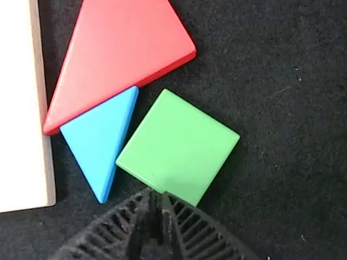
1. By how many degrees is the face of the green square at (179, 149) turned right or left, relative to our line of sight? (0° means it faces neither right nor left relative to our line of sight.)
Left by 1°.
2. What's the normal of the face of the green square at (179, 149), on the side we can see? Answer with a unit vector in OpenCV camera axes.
[-0.04, -0.17, -0.99]
